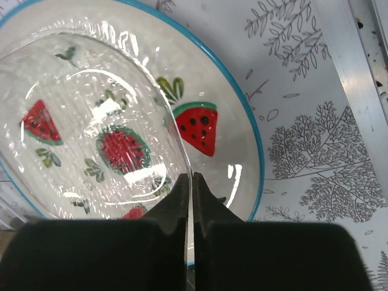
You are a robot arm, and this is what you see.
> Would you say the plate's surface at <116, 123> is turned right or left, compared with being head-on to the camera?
left
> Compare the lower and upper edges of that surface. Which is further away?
lower
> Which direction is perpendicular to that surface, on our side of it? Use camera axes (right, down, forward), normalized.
[-0.24, 0.47, -0.85]
